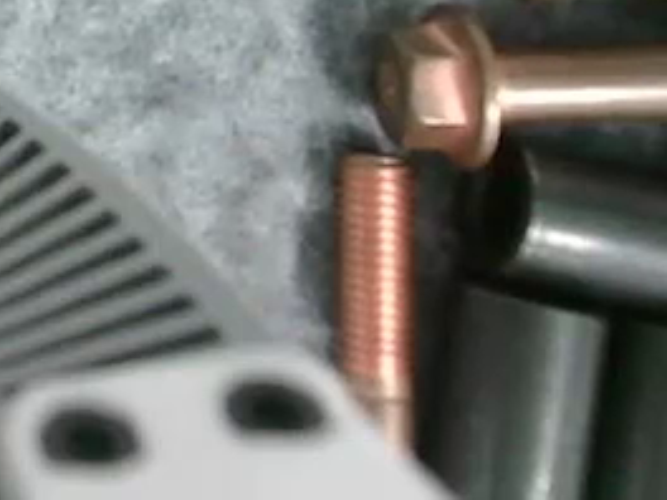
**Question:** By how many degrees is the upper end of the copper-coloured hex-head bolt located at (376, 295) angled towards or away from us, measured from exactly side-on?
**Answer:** towards by 11 deg

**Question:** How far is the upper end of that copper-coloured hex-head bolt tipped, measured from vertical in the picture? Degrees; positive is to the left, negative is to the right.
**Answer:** 2

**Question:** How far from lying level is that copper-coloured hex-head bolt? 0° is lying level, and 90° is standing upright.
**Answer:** 2 deg

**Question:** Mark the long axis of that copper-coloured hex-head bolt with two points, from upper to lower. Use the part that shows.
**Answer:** (370, 154) and (382, 445)

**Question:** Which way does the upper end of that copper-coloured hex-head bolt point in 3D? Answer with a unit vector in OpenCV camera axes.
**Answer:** x=0.02, y=-0.99, z=-0.16

